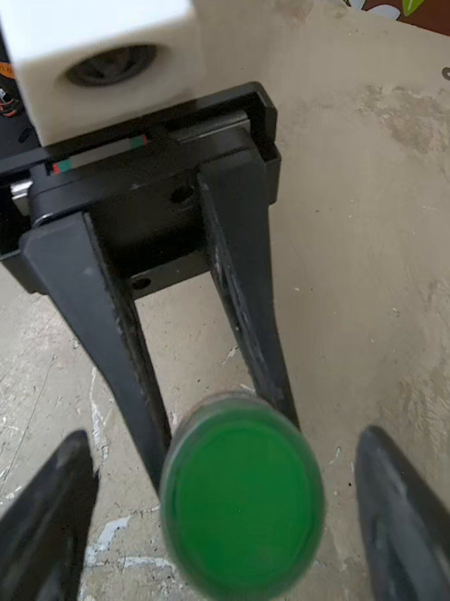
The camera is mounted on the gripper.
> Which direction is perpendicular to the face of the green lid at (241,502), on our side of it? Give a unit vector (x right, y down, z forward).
x=0.04, y=-0.17, z=-0.98
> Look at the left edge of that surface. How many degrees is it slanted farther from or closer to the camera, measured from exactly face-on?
closer by 4°
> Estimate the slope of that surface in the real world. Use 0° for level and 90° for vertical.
11°
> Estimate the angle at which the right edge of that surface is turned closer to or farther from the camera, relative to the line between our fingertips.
farther by 2°
